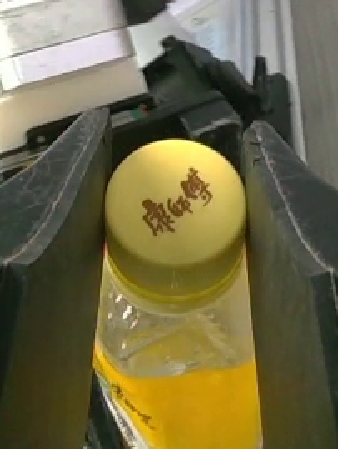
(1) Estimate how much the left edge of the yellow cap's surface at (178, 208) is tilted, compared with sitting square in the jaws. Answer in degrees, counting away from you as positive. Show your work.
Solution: Normal (right, down, forward): x=0.01, y=-0.29, z=-0.96
Line between the fingertips: x=1.00, y=0.01, z=-0.03
Result: -2
